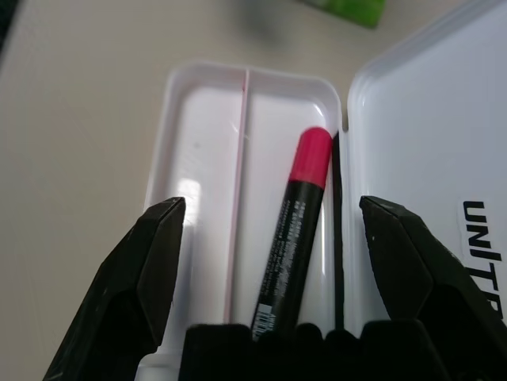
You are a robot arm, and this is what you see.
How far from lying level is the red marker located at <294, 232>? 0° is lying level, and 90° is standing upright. 1°
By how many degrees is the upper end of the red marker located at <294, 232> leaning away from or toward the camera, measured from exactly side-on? 17° away
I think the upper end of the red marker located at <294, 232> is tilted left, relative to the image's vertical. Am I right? No
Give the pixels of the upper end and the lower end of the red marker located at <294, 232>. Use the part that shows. <318, 127> and <269, 344>
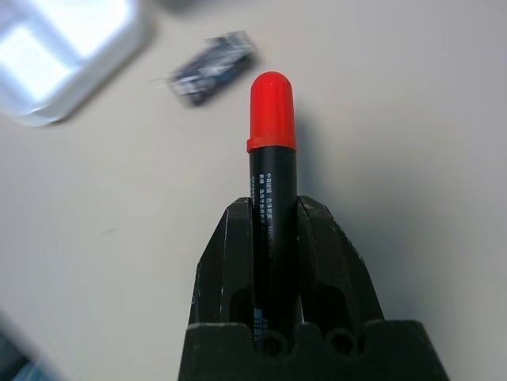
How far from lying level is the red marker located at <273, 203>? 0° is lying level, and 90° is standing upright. 2°
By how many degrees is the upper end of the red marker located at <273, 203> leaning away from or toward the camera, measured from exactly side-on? 5° away
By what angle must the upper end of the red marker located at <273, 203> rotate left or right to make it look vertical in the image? Turn it 2° right
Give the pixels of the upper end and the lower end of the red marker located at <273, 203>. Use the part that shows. <268, 72> and <278, 337>
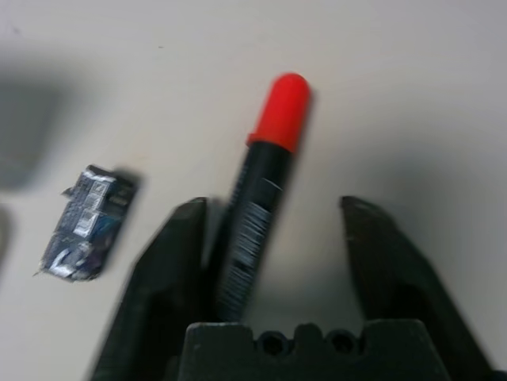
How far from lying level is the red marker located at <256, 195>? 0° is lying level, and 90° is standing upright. 2°
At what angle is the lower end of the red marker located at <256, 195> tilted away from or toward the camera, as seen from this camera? 14° toward
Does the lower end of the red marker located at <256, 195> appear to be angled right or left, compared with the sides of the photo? Left
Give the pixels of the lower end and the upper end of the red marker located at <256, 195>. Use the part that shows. <215, 318> and <296, 74>
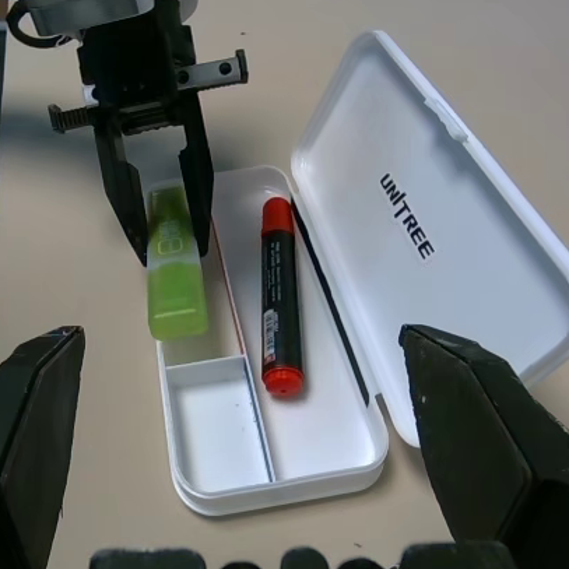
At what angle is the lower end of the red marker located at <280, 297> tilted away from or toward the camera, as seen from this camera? 43° toward
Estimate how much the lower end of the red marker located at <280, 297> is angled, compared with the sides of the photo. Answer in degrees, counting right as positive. 2
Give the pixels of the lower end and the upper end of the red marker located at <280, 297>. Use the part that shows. <283, 396> and <276, 197>
